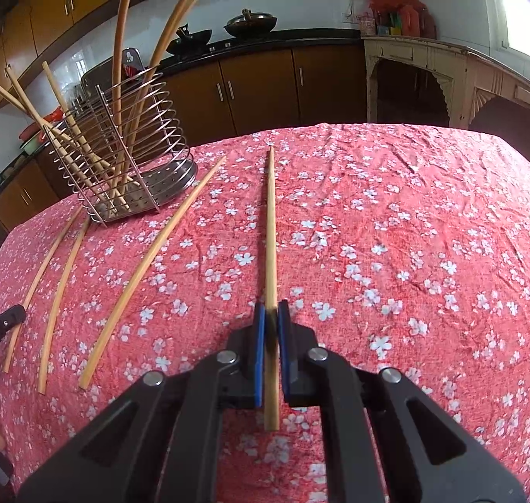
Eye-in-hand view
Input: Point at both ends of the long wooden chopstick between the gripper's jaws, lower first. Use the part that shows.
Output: (x=271, y=430) and (x=270, y=145)
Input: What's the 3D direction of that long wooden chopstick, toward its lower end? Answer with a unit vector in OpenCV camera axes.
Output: (-0.01, 0.76, -0.65)
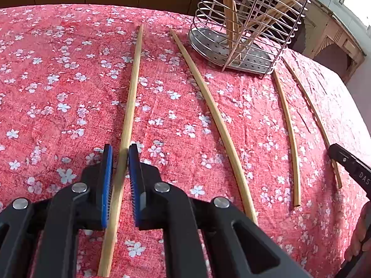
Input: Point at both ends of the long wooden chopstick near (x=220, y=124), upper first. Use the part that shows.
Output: (x=170, y=29) and (x=253, y=226)
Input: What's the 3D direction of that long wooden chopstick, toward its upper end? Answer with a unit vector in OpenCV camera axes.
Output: (-0.29, -0.87, 0.39)
